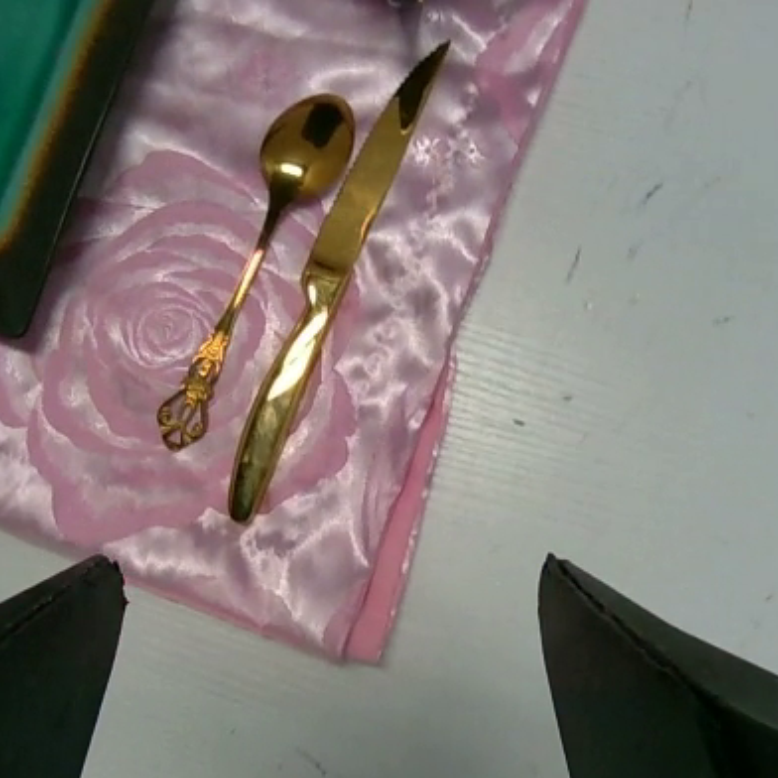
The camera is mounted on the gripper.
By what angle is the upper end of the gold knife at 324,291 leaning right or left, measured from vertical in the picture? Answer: Right by 22 degrees
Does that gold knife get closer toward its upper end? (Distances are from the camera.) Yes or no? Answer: No
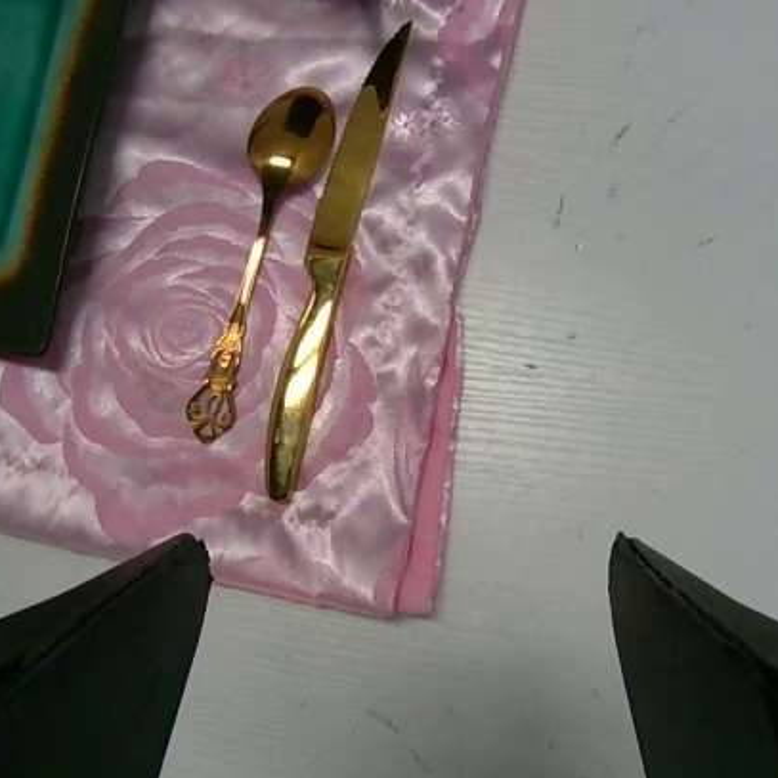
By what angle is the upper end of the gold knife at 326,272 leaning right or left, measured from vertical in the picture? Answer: Right by 14 degrees
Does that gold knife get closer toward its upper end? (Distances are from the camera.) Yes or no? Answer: No
